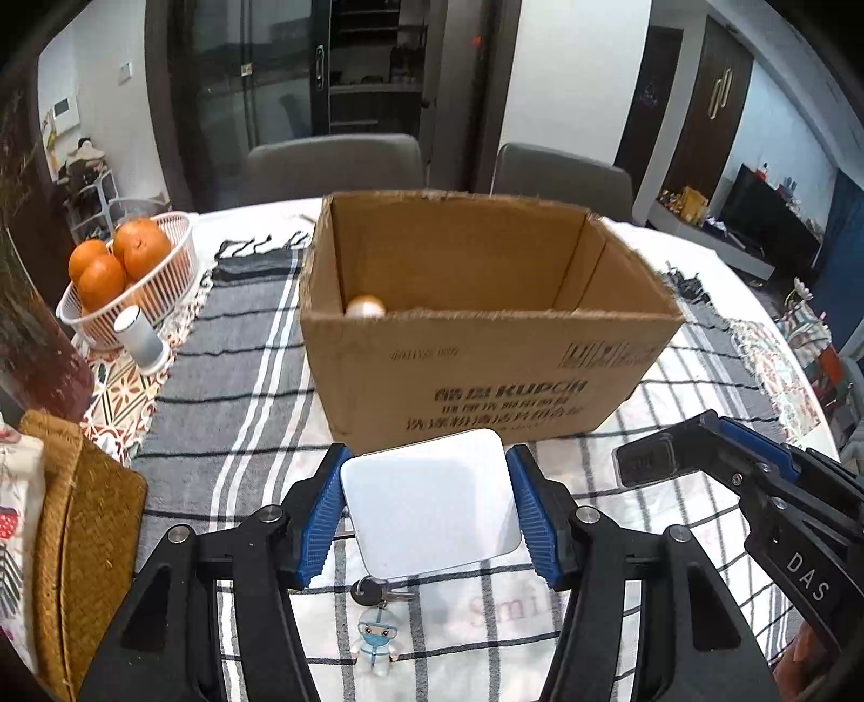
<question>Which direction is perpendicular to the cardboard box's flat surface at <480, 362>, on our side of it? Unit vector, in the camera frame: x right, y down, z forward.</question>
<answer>[0.12, 0.75, -0.65]</answer>
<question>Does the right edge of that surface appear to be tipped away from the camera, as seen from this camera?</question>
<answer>yes</answer>
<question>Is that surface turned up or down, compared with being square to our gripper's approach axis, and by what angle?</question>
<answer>down by 37 degrees</answer>
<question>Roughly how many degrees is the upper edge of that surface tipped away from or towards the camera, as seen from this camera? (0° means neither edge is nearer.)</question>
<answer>towards the camera by 52 degrees</answer>
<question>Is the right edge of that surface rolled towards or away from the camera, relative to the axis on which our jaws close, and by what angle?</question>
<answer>away from the camera by 6 degrees</answer>
